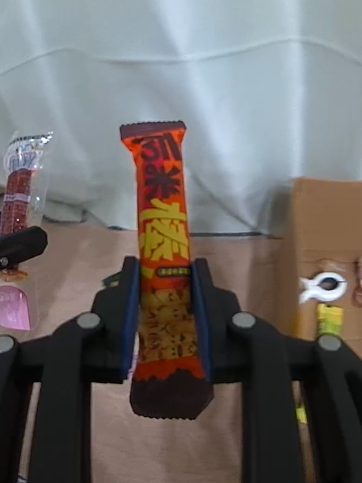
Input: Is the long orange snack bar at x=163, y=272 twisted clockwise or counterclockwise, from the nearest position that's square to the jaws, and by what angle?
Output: 5 degrees counterclockwise.
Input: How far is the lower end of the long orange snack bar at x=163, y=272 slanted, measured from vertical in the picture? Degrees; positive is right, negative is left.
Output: 4
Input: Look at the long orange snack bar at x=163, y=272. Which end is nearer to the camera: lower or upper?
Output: The lower end.
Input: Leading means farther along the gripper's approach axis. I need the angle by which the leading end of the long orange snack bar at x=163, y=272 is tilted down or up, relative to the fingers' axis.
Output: 46 degrees up.
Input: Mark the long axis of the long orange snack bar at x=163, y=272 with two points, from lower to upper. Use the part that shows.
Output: x=173, y=420 and x=154, y=122
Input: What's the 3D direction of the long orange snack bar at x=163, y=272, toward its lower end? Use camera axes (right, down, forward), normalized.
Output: x=0.08, y=0.94, z=-0.32
